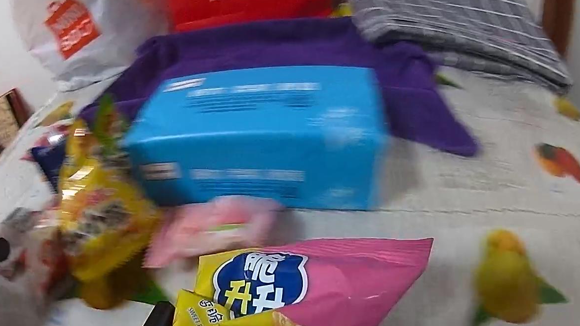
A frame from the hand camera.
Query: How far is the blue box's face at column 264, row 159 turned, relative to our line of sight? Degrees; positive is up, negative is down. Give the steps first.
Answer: Normal (right, down, forward): (-0.10, 0.59, -0.80)
Result: -37
